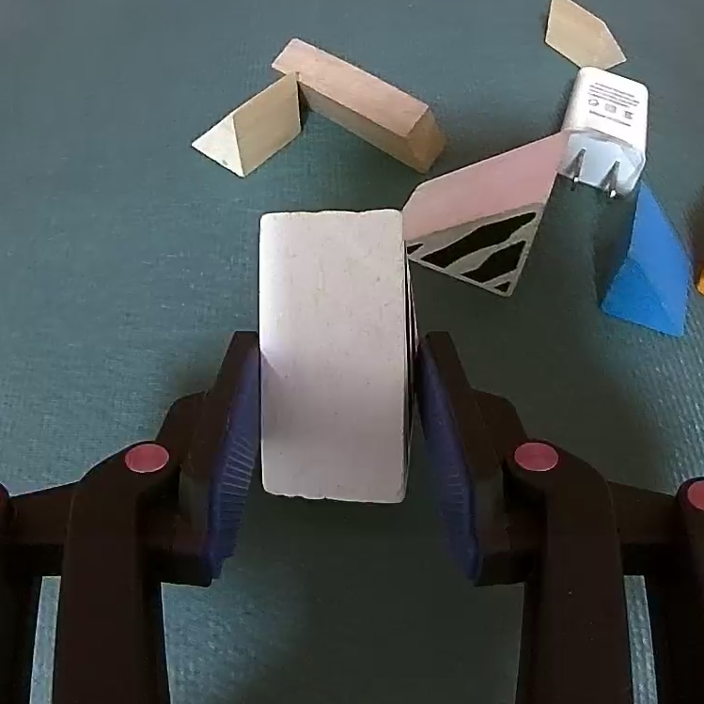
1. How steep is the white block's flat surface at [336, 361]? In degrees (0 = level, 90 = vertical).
35 degrees
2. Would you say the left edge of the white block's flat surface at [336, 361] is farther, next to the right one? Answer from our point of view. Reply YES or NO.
YES
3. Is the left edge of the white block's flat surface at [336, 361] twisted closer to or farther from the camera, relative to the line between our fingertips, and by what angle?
11 degrees farther from the camera
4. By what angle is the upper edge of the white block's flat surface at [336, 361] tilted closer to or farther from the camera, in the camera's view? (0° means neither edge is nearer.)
7 degrees closer to the camera
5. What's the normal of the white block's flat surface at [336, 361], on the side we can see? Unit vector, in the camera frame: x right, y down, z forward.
x=-0.17, y=0.10, z=-0.98
